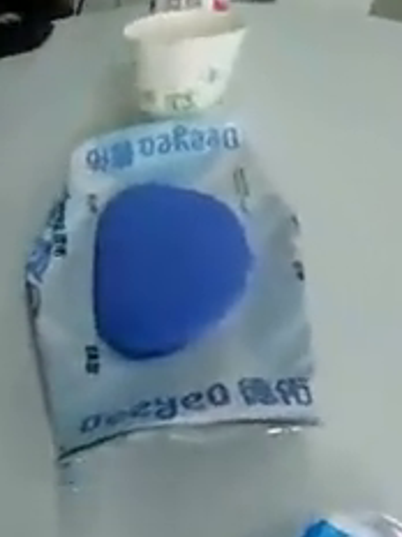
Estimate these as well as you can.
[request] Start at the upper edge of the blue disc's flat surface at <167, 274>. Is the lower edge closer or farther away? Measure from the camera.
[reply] Closer
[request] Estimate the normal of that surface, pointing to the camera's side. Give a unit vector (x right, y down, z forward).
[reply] x=-0.03, y=-0.68, z=-0.73
